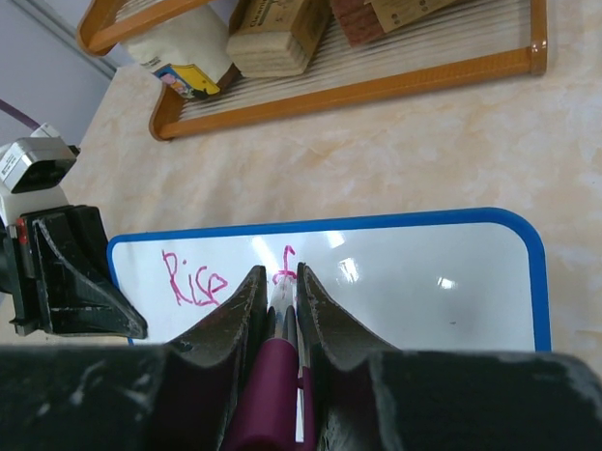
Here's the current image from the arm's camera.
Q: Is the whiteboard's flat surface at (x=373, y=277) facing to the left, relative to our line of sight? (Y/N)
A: Y
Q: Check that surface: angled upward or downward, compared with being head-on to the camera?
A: down
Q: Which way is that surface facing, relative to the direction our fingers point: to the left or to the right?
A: left
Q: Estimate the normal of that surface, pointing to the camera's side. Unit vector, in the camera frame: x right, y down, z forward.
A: [-0.48, 0.23, -0.85]
